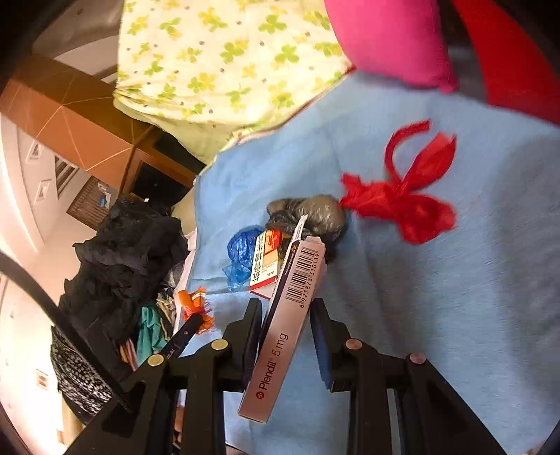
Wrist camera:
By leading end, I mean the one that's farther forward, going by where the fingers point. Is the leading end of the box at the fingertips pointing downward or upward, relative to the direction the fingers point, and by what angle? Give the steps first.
Ends: upper x=316, y=218; lower x=252, y=420
Axis, lower to upper (right, down, forward): [0.30, -0.77, 0.56]
Fingers: [0.01, -0.17, 0.99]
Result: up by 44 degrees
